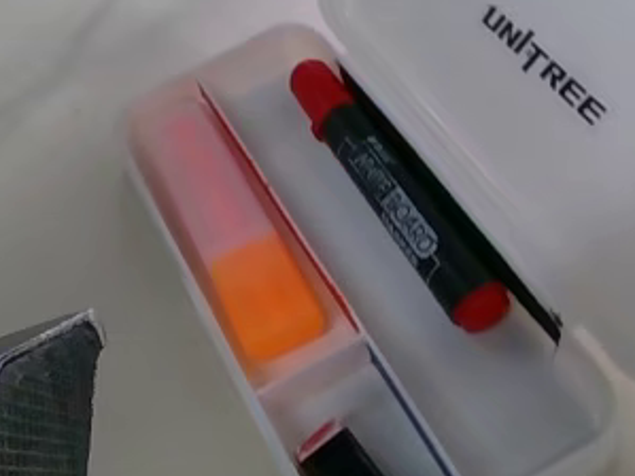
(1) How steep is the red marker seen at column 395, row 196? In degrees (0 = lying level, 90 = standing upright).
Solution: 1 degree
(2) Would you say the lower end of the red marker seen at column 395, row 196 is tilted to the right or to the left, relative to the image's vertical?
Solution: To the right
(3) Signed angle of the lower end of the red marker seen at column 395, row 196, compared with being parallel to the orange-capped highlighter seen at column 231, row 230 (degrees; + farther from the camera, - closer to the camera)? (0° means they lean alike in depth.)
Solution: 3
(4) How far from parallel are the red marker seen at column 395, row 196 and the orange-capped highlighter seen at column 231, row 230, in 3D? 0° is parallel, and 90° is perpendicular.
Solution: 3 degrees
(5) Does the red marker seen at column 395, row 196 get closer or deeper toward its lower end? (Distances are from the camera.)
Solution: Closer
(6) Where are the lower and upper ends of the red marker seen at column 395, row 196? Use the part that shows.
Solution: column 491, row 327 and column 299, row 65
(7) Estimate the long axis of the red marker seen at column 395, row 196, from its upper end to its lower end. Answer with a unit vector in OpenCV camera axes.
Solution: (0.44, 0.70, -0.56)
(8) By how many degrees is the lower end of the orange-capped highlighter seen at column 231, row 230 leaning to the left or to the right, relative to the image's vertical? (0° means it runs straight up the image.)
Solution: 27 degrees to the right
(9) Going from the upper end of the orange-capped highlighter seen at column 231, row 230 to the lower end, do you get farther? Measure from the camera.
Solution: No
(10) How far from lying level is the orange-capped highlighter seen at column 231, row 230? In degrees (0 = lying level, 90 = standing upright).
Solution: 3 degrees
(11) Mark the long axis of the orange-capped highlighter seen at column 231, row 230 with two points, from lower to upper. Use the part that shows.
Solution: column 293, row 349 and column 168, row 108
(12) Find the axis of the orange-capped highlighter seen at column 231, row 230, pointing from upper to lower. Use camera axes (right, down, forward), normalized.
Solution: (0.41, 0.69, -0.59)
